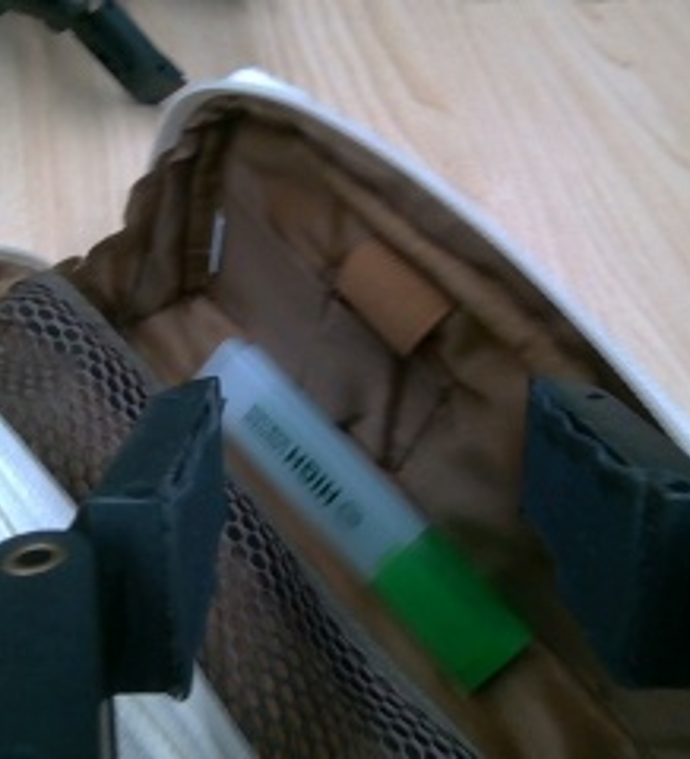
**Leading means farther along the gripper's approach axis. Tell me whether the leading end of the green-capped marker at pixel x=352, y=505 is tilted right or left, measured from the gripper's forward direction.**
left

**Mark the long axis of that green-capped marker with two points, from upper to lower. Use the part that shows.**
x=215, y=354 and x=503, y=670

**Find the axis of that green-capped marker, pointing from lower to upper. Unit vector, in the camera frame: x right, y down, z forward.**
x=-0.68, y=-0.70, z=0.22

